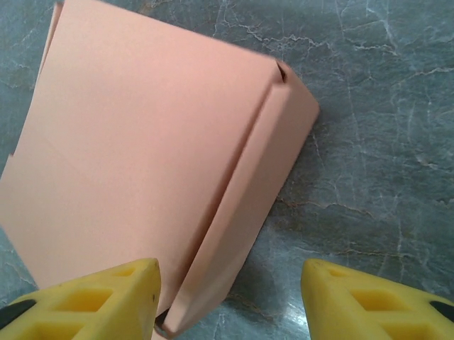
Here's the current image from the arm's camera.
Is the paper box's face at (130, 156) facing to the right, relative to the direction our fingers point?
No.

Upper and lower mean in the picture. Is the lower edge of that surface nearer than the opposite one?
Yes.

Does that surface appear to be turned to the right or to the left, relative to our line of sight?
To the left.

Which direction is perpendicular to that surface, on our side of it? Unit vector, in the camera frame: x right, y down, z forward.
x=-0.52, y=-0.09, z=-0.85

